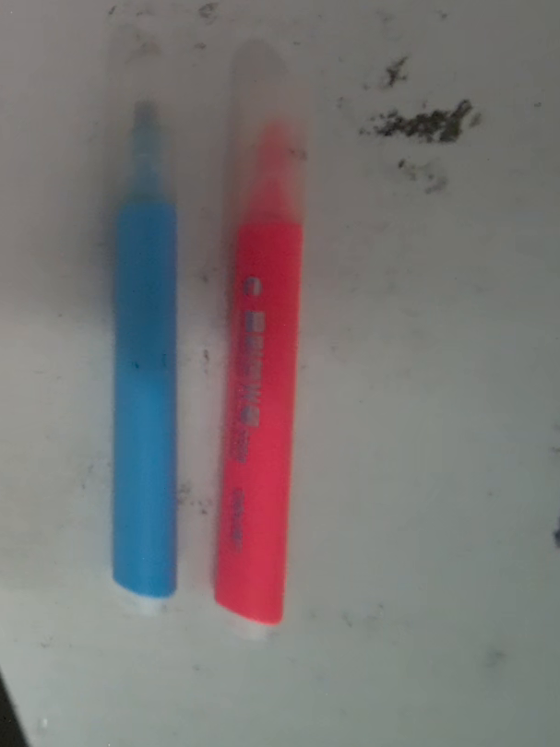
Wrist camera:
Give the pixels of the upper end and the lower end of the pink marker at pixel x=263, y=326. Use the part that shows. x=274, y=38 and x=252, y=623
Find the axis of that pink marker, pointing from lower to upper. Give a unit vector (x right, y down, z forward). x=0.07, y=-1.00, z=0.01
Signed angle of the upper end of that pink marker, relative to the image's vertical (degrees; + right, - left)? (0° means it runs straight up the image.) 2
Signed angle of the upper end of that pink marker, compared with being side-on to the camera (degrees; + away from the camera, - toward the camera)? 4
